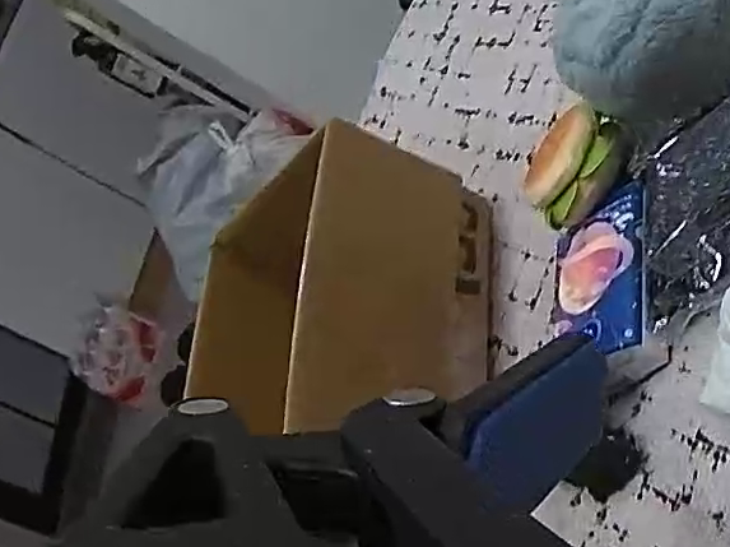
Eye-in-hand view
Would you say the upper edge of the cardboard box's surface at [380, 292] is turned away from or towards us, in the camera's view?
away from us
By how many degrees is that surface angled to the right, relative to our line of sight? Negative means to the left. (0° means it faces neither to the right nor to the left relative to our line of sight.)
30
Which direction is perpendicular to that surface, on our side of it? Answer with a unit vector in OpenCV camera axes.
(0.45, -0.40, -0.80)
